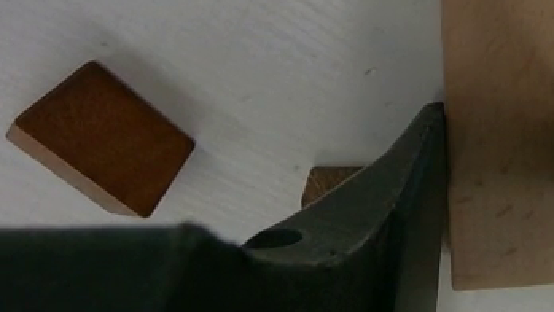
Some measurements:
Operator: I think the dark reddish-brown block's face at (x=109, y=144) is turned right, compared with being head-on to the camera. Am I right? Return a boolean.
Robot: true
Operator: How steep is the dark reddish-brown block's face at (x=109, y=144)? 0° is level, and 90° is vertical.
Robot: 81°
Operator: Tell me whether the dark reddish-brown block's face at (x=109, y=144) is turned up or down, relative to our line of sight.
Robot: up
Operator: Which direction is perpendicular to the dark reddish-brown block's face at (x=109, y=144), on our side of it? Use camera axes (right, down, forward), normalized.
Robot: (0.67, -0.40, -0.62)
